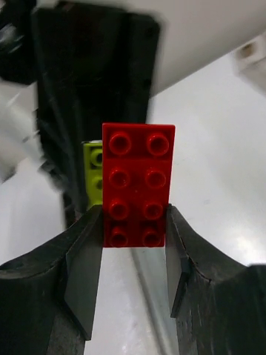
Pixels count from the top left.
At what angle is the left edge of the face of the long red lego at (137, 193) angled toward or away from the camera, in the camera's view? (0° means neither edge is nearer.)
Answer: Toward the camera by 2°.
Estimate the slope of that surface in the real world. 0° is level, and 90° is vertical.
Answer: 64°.
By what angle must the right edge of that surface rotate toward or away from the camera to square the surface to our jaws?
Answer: Turn it toward the camera by 4°.
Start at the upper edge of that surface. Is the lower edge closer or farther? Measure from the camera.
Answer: Farther.
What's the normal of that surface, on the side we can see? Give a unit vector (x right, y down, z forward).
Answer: [0.01, 0.29, -0.96]
